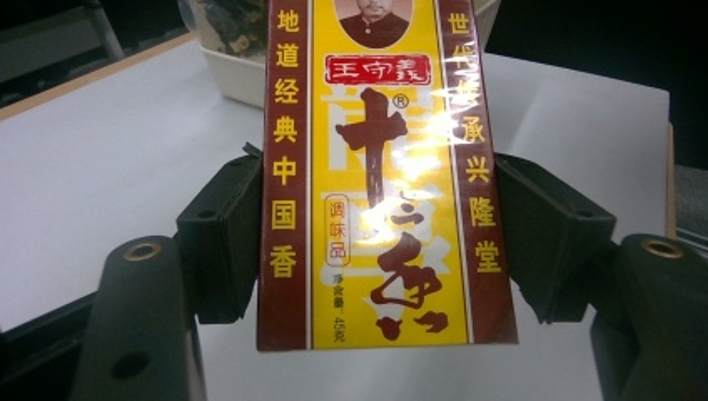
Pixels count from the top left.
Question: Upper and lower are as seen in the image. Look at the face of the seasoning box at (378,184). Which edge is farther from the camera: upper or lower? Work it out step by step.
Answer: Normal (right, down, forward): x=0.04, y=-0.24, z=-0.97
Result: The upper edge.

